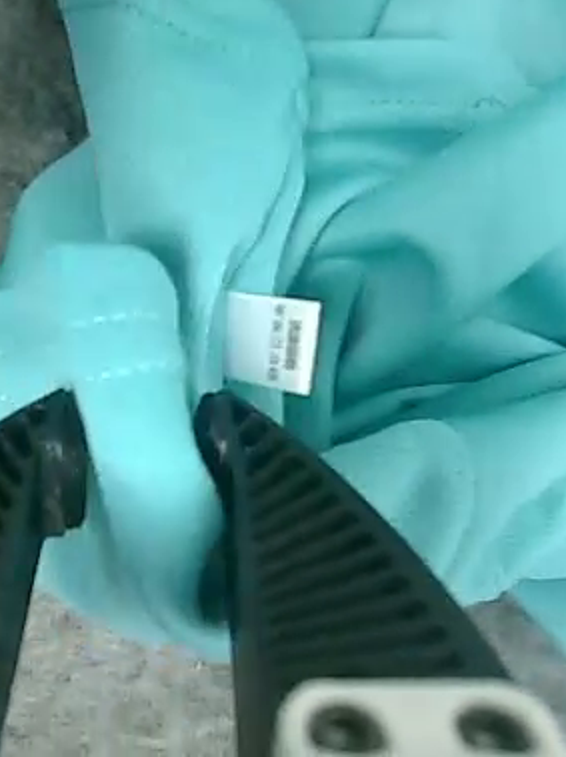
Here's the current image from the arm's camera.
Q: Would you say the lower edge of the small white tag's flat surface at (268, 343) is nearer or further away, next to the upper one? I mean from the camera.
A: Further away.
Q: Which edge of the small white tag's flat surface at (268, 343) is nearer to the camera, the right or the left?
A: The left edge.
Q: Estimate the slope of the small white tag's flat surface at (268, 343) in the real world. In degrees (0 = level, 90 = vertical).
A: 2°.
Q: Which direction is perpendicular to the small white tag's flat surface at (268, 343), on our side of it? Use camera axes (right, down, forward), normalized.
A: [0.19, 0.38, -0.90]
